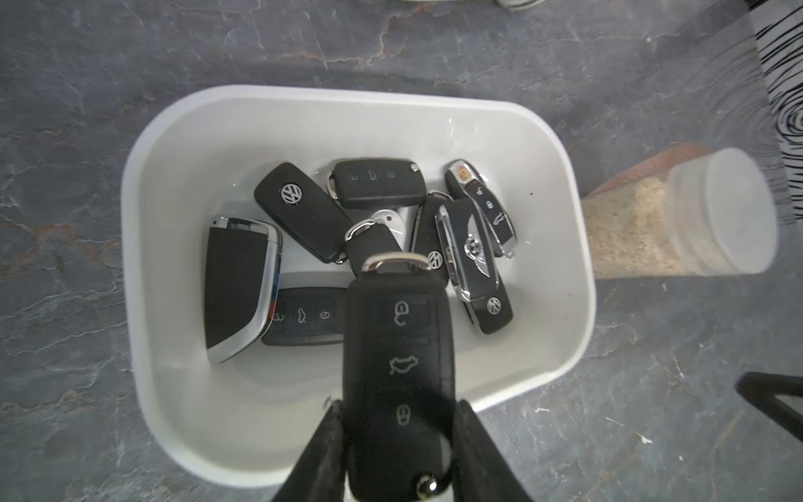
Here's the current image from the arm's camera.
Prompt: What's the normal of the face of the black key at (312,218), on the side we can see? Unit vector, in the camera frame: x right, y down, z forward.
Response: [0.32, -0.13, -0.94]

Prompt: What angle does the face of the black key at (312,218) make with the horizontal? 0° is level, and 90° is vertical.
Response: 1°

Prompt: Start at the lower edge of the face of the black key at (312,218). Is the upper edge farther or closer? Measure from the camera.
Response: Farther

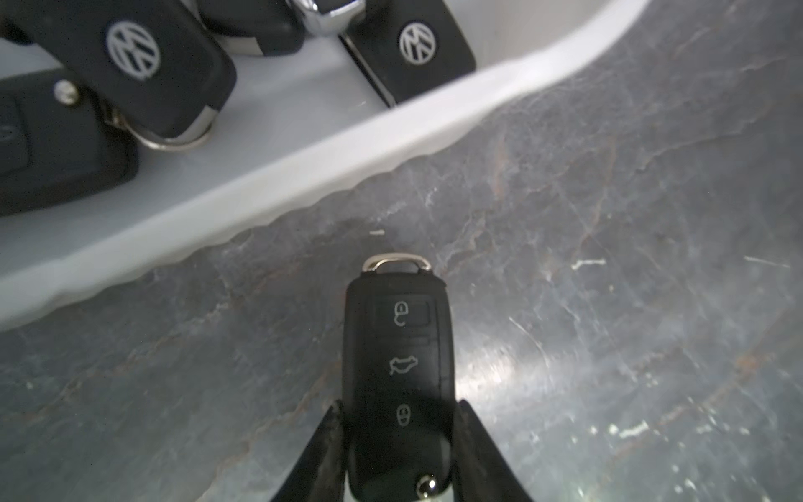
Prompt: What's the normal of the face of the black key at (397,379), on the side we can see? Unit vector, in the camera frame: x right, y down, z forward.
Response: [0.05, -0.20, -0.98]

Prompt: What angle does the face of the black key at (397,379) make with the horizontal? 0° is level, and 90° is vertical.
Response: 14°

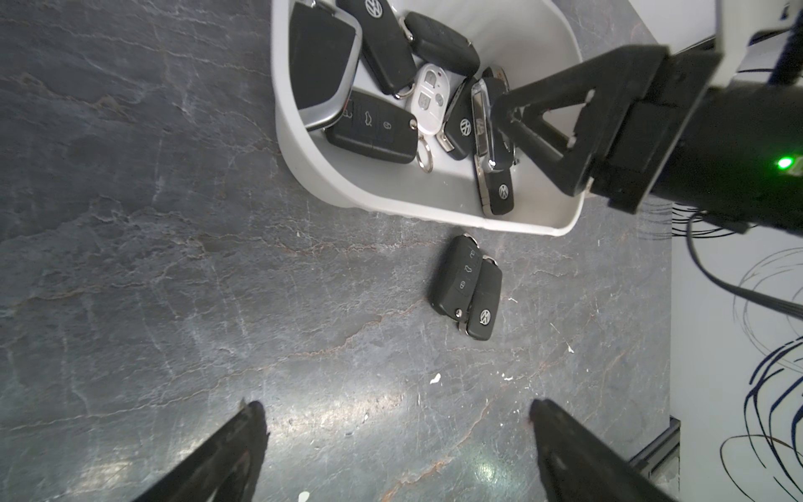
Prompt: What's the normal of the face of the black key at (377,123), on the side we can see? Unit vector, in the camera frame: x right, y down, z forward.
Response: [0.54, -0.01, -0.84]

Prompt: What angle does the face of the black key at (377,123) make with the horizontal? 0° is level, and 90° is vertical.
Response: 1°

